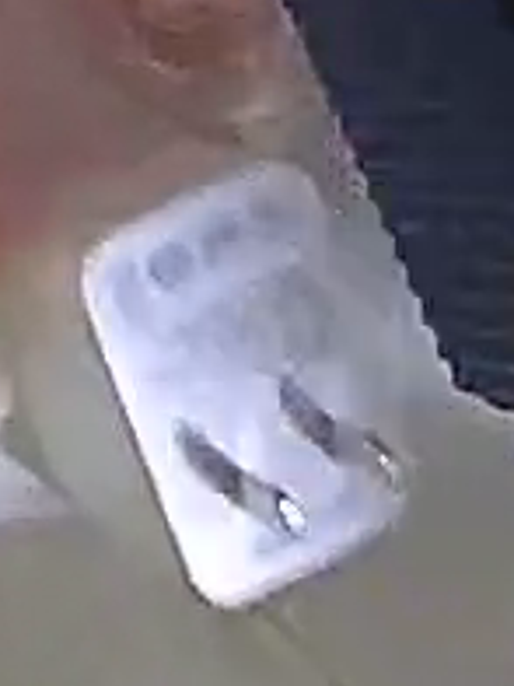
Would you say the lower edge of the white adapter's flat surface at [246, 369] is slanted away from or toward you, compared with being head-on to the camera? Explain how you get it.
Normal (right, down, forward): [0.40, 0.18, -0.90]
Result: away
